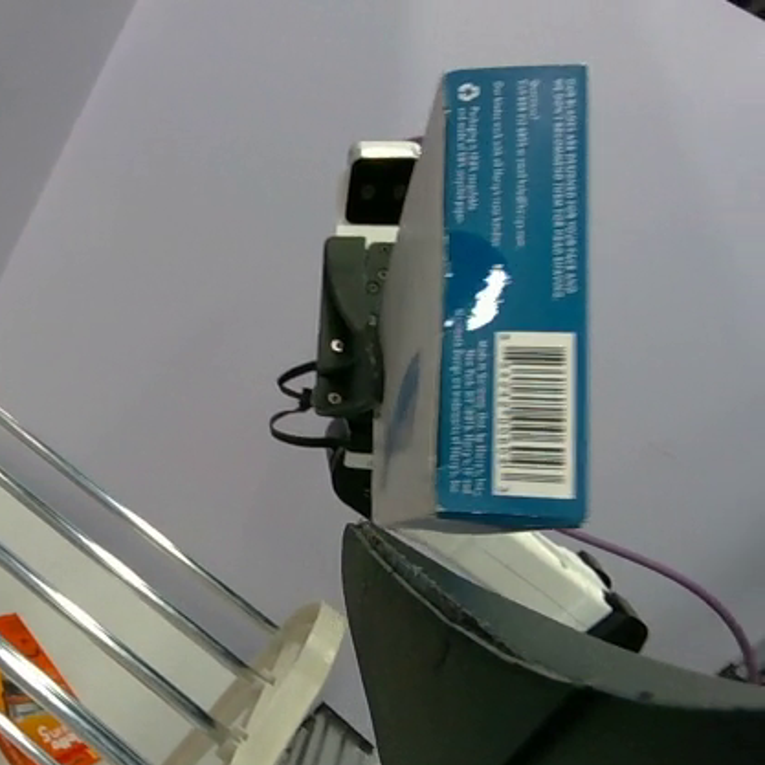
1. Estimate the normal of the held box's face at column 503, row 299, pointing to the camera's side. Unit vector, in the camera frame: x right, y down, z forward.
(0.04, -0.23, -0.97)
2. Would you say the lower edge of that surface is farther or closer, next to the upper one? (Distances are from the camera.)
closer
